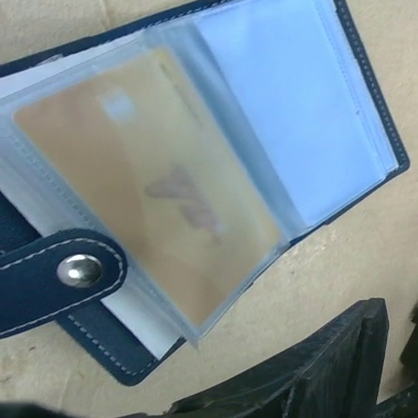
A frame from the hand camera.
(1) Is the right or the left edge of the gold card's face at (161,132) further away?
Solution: right
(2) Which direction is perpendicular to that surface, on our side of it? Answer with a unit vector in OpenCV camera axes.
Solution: (0.44, 0.11, -0.89)
